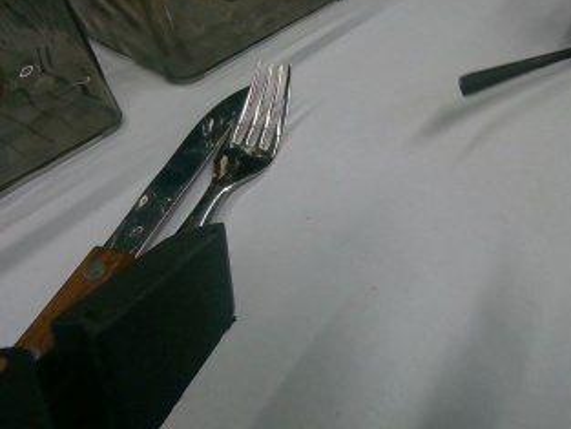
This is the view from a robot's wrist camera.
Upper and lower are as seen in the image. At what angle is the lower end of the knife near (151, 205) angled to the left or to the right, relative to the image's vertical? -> 40° left
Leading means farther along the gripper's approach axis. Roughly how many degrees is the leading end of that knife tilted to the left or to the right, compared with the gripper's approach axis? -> 11° right
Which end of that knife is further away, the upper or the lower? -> upper
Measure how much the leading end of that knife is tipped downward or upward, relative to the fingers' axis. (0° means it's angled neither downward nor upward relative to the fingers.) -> 28° up
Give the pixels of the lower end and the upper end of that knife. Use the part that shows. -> (28, 352) and (248, 89)
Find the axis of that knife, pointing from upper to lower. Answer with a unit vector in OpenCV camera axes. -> (-0.33, 0.71, -0.62)
